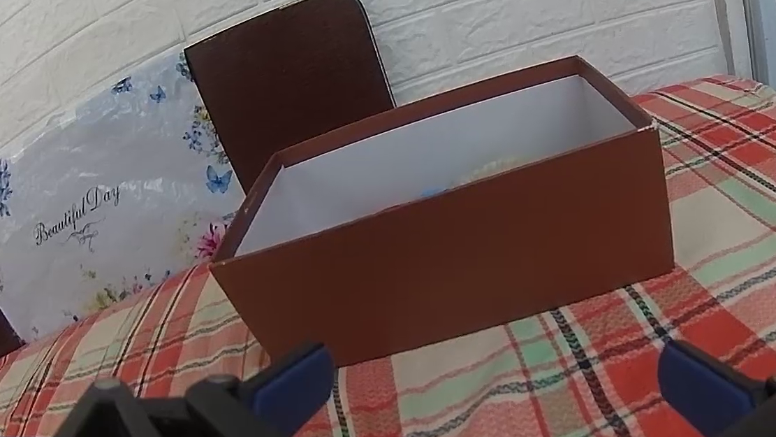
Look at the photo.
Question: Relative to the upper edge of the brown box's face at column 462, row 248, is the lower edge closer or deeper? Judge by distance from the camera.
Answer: Deeper

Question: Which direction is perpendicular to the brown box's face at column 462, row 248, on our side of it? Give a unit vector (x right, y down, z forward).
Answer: [-0.04, 0.52, -0.85]

